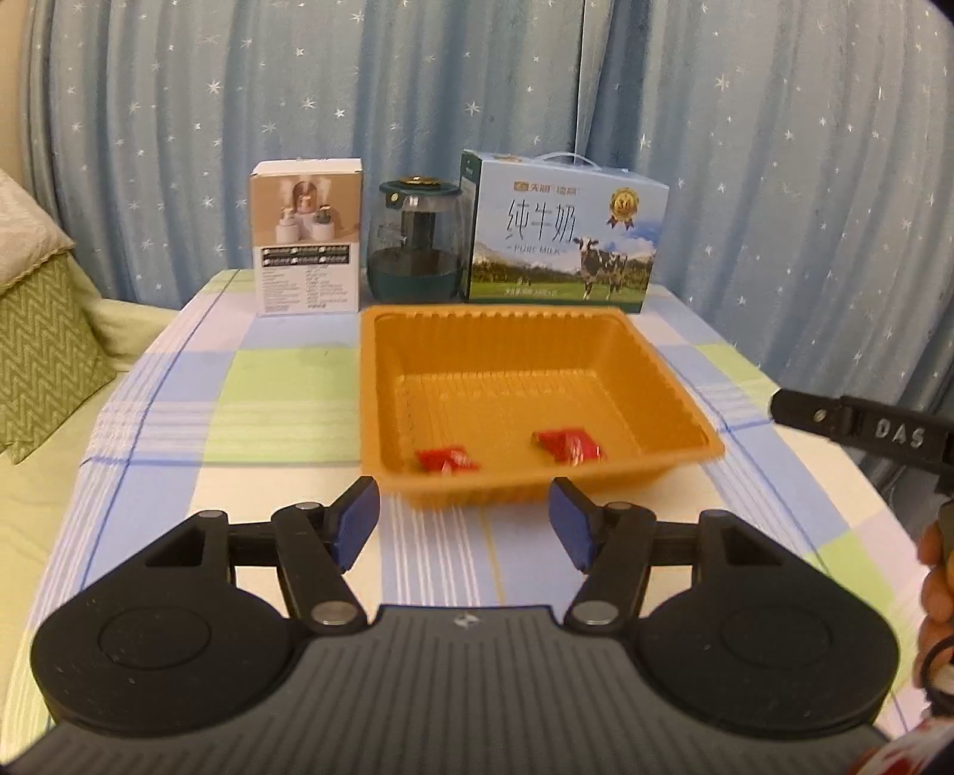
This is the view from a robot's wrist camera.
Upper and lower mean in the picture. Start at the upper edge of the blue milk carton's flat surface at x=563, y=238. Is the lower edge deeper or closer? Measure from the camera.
deeper

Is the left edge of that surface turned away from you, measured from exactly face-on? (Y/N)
N

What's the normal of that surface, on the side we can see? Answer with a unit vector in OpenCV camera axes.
(0.21, 0.55, -0.81)

